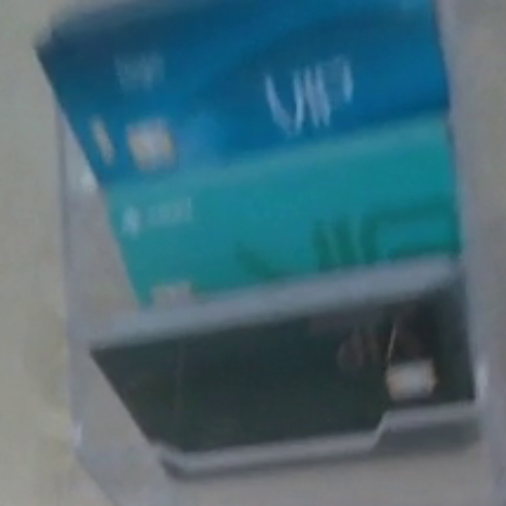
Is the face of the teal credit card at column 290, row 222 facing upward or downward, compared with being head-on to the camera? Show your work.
Normal (right, down, forward): x=-0.27, y=0.25, z=-0.93
Result: down
